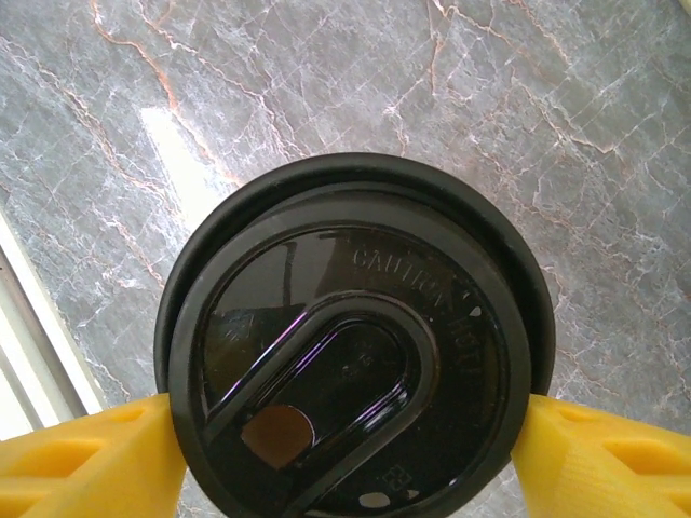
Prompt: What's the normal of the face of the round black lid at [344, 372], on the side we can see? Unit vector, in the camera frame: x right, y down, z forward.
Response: x=-0.03, y=0.17, z=-0.98

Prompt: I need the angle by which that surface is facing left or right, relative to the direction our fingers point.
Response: 1 degree left

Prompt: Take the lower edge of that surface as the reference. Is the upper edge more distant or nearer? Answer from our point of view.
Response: Nearer

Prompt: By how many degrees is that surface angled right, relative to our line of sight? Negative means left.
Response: -2

